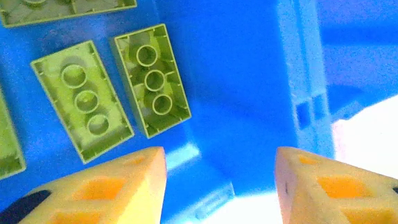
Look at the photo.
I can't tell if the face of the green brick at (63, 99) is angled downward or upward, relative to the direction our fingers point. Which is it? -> Up.
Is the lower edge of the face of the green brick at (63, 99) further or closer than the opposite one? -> Further.
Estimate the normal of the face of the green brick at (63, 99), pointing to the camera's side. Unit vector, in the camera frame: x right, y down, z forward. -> (0.51, 0.21, -0.83)
